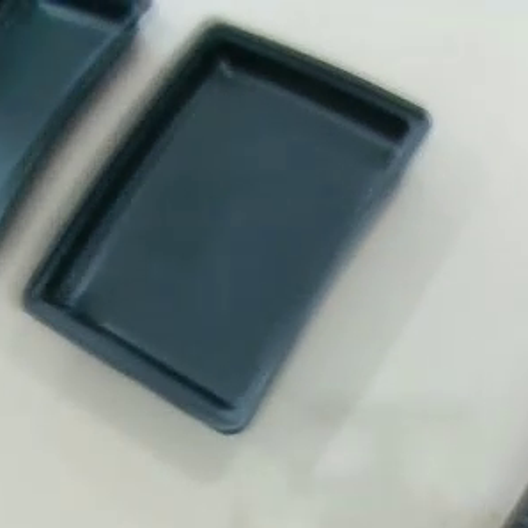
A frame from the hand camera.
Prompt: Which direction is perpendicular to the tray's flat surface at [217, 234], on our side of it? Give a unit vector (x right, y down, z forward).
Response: x=-0.12, y=-0.31, z=-0.94

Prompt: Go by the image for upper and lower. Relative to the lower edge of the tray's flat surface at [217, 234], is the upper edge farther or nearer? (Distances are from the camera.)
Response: Farther

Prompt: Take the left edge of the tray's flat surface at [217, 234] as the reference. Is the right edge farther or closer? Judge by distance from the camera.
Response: Closer

